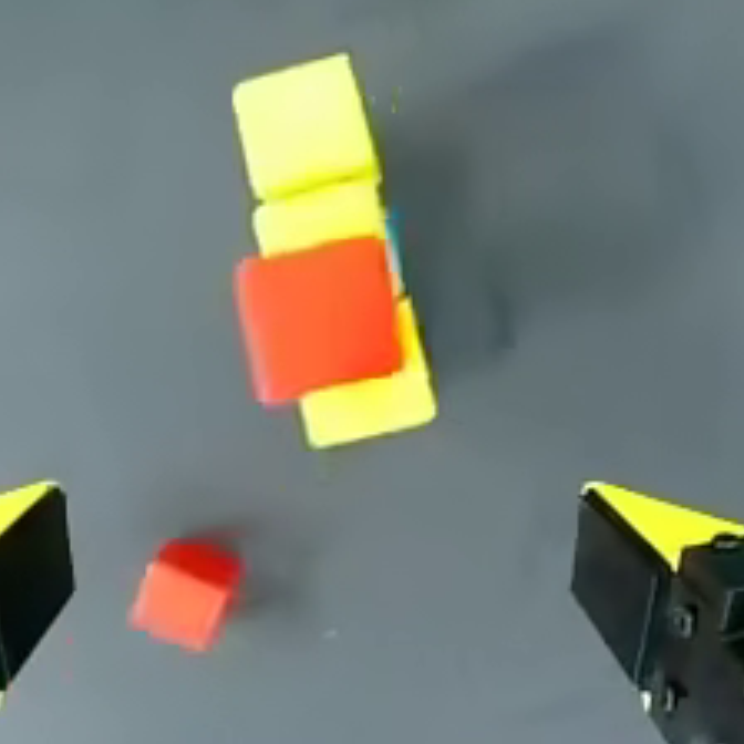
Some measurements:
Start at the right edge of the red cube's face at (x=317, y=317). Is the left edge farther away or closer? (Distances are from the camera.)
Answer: Farther away
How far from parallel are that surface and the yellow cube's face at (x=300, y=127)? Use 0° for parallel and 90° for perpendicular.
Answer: 3°
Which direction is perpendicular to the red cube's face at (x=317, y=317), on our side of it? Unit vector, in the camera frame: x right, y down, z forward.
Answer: x=-0.09, y=0.12, z=-0.99
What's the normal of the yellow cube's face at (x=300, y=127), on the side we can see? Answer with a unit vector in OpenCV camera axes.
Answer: x=-0.06, y=0.17, z=-0.98
